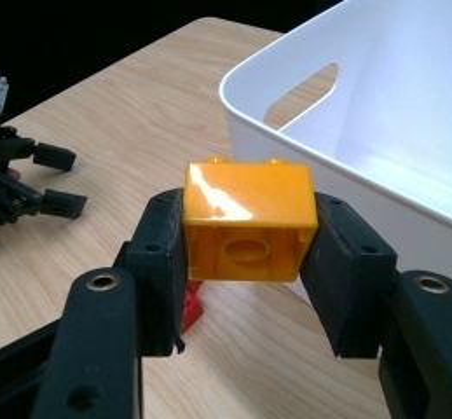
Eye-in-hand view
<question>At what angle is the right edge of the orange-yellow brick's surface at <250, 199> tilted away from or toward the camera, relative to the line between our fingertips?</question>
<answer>toward by 3 degrees</answer>
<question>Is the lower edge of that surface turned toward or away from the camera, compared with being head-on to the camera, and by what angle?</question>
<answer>toward by 35 degrees</answer>
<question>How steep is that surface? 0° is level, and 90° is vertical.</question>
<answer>11 degrees</answer>
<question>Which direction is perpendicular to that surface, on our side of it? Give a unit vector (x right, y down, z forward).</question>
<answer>x=-0.02, y=-0.56, z=-0.83</answer>
